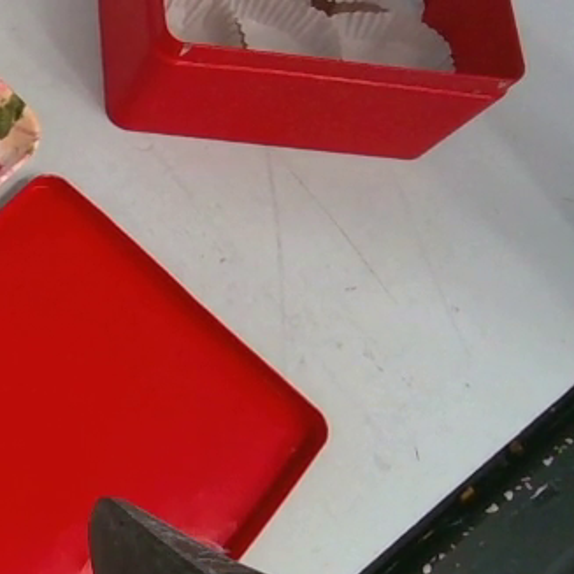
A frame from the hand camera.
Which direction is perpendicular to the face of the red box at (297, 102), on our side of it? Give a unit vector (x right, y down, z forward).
x=0.15, y=0.92, z=-0.38

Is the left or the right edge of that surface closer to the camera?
Left.

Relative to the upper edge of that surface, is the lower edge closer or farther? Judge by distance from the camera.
Farther.

